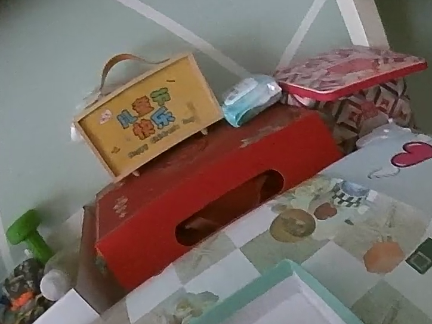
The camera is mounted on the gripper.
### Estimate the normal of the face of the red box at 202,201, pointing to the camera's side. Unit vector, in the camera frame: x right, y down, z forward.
[0.08, -0.16, -0.98]

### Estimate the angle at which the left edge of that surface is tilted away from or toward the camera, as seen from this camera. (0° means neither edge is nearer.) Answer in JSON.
{"direction": "toward", "degrees": 3}

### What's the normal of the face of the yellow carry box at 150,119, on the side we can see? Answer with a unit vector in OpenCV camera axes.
[0.26, 0.21, -0.94]

